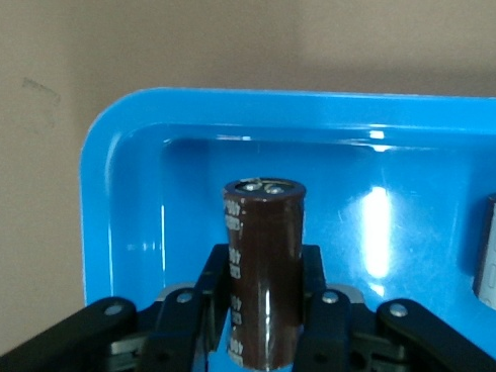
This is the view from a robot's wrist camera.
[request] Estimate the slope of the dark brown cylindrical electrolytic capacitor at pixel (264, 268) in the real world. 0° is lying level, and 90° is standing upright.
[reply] 1 degree
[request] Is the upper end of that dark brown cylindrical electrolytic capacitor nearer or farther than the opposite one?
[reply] nearer
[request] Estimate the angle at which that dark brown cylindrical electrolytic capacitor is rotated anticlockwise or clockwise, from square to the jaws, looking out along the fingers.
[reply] 2 degrees clockwise
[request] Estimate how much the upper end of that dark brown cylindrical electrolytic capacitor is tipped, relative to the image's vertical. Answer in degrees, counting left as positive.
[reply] 0
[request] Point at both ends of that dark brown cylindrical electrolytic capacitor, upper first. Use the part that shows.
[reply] (264, 178) and (264, 371)
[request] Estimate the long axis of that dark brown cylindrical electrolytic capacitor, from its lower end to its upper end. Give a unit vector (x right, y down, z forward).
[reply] x=-0.01, y=-0.97, z=-0.25
